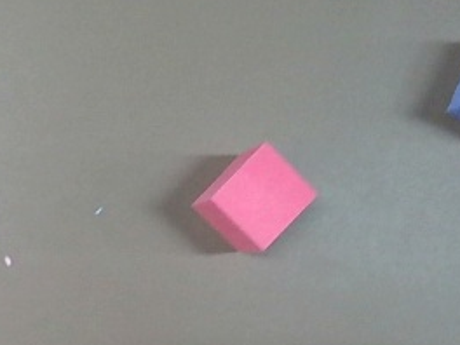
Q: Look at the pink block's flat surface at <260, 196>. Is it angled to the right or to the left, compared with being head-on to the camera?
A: right
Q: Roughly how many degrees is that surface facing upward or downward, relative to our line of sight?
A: 6° up
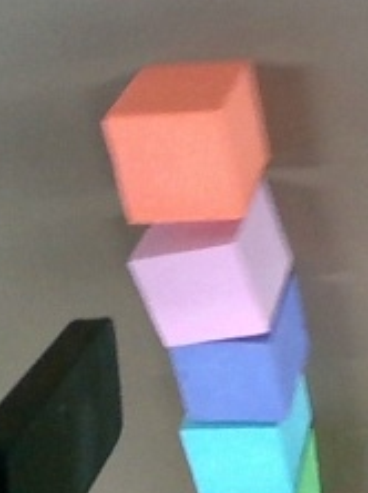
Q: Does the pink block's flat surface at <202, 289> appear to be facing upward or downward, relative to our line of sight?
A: down
